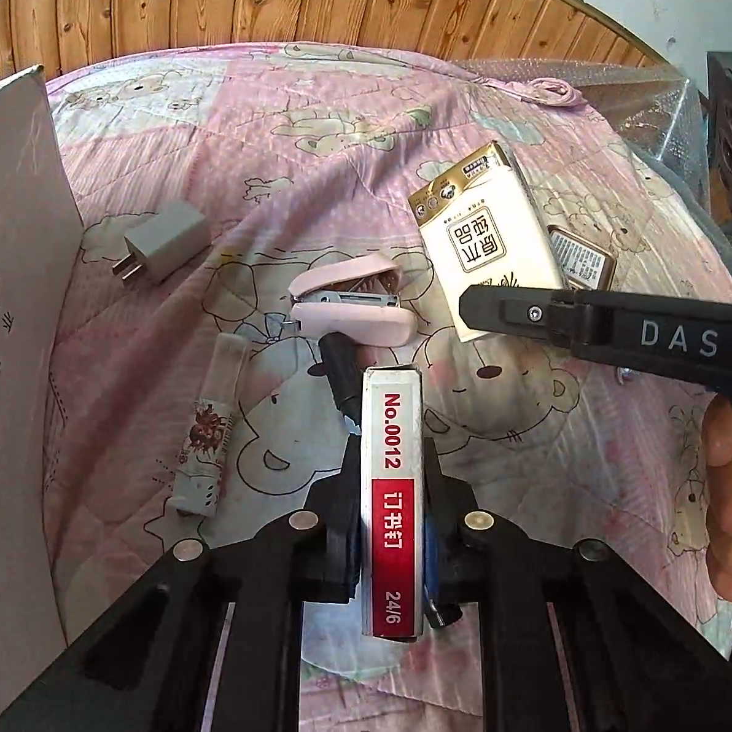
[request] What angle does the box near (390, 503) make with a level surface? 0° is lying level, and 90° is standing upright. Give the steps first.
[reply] Ends: lower (392, 638); upper (389, 367)
Axis, upper to lower (right, down, forward): [0.00, 0.98, -0.22]
Up: [0.17, -0.47, -0.86]
Result: 16°
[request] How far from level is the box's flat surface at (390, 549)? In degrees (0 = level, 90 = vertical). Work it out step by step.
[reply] Normal (right, down, forward): [-0.09, -0.19, -0.98]
Up: [0.17, -0.47, -0.86]
Result: 23°
